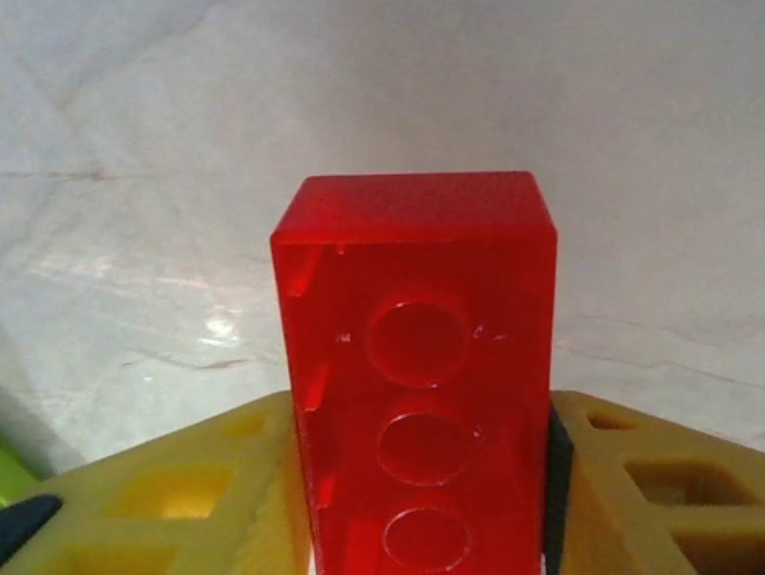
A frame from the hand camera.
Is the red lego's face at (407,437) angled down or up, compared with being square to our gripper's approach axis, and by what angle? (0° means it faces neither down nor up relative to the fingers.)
up by 8 deg
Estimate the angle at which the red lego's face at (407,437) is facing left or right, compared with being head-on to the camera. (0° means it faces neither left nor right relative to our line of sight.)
0 deg
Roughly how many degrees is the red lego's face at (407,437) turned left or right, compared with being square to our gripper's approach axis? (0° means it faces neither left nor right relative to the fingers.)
right by 2 deg
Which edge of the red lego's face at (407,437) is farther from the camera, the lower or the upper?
lower
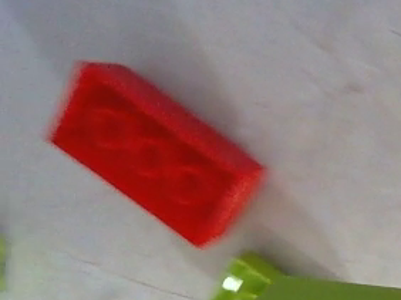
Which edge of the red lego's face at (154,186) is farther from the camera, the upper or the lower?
lower
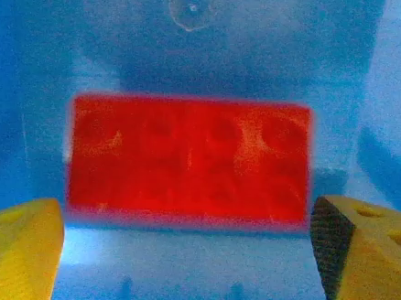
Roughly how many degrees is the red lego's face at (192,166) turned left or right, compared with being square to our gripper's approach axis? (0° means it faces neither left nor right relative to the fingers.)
0 deg
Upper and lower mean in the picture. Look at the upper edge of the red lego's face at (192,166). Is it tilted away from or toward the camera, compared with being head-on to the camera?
toward
